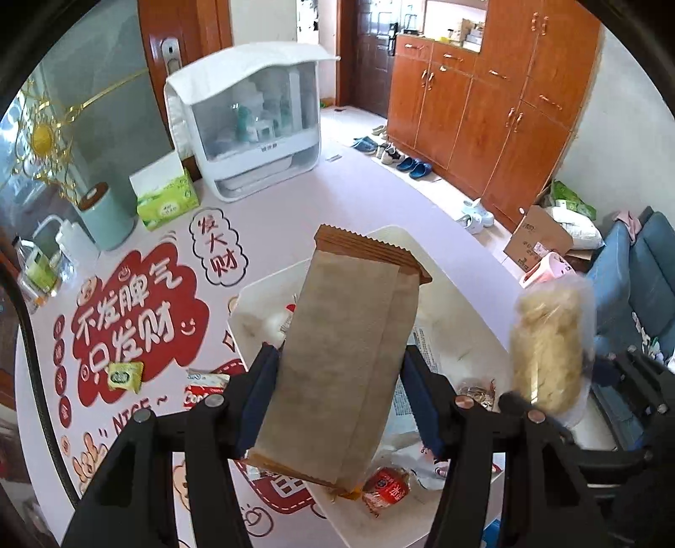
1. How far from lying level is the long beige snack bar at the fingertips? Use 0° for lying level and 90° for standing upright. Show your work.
Ends: lower 308,482; upper 372,236
Axis, upper to lower (right, down, forward): x=-0.24, y=0.93, z=-0.27
Up: x=0.02, y=-0.57, z=-0.82
Result: 18 degrees
